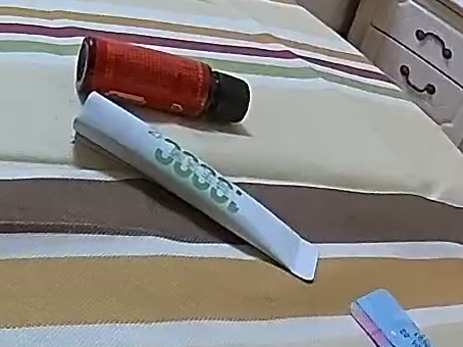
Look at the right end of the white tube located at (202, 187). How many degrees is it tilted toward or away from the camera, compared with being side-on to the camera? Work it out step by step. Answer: Ends: right (318, 272); left (80, 110)
Axis, left to right (right, down, forward): x=0.84, y=0.54, z=0.05
Result: Away by 2°.
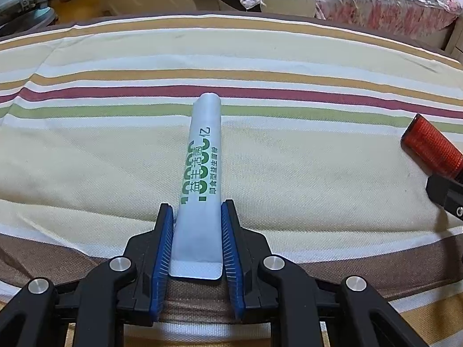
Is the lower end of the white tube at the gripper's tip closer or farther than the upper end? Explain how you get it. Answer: Ends: lower (193, 280); upper (206, 92)
Axis, upper to lower (right, down, forward): x=0.00, y=0.87, z=-0.48
Result: Closer.
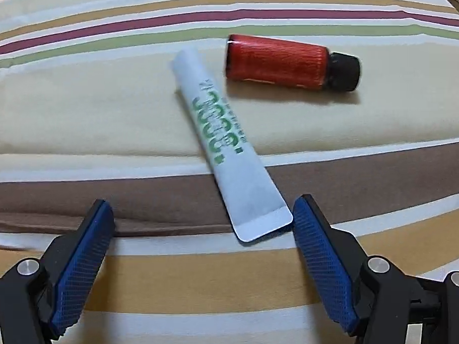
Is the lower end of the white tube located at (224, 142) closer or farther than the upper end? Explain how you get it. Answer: Ends: lower (268, 234); upper (180, 51)
Axis, upper to lower (right, down, forward): x=0.40, y=0.86, z=-0.32
Result: Closer.
